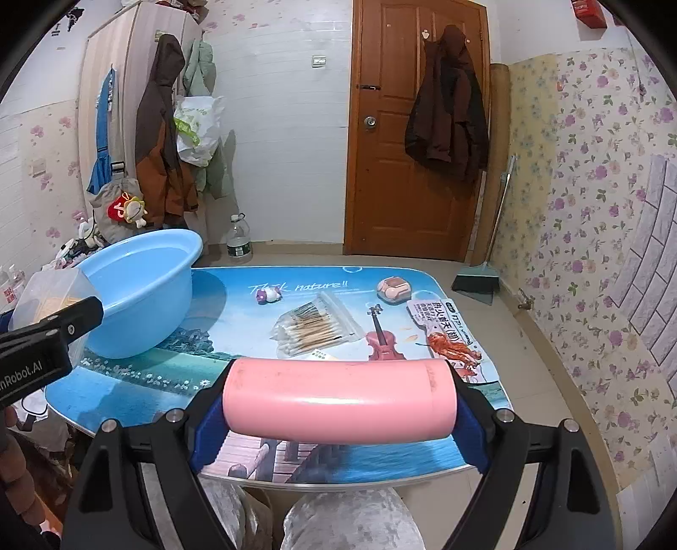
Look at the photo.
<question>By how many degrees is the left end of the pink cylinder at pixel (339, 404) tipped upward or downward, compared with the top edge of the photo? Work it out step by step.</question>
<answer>Ends: left (222, 394); right (456, 398)
Result: upward by 1 deg</answer>
